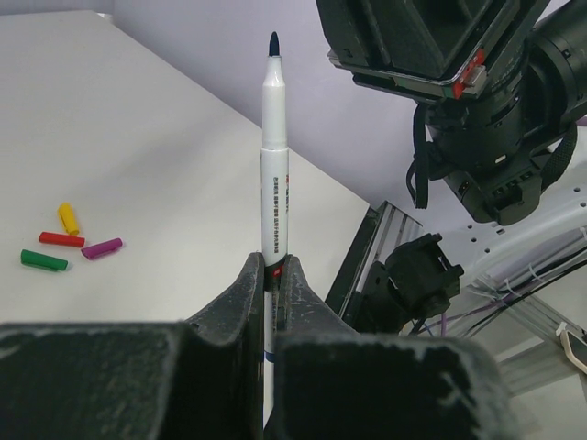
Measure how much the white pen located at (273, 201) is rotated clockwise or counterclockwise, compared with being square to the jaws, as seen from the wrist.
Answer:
clockwise by 2°
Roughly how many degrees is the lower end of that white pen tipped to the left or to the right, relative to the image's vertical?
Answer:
to the left by 1°
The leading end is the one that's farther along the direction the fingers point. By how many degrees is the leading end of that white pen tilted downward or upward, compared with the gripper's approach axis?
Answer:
upward by 60°
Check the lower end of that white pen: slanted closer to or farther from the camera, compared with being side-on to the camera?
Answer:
farther from the camera
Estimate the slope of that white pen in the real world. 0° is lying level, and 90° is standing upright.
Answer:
56°
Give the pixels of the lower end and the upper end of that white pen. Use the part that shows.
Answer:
(272, 361) and (275, 32)
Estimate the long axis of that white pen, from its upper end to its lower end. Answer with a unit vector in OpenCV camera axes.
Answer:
(-0.03, 0.94, 0.34)
